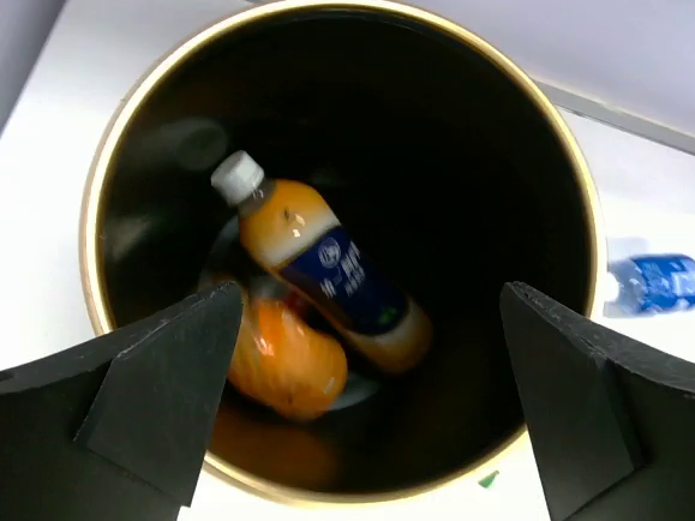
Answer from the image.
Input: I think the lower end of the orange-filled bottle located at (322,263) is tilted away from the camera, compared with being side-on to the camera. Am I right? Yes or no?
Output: Yes
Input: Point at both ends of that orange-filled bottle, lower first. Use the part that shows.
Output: (418,361) and (222,162)
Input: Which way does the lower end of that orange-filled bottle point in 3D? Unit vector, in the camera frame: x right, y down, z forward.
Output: [0.68, 0.70, 0.22]
